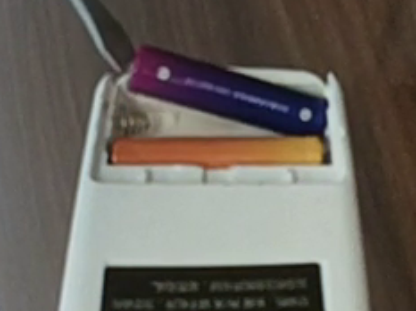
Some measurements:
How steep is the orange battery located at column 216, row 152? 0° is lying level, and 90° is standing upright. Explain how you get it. Ends: right column 324, row 152; left column 109, row 151
Axis, left to right (right, down, forward): (1.00, 0.00, -0.01)
Up: (-0.81, 0.14, -0.57)
Result: 53°
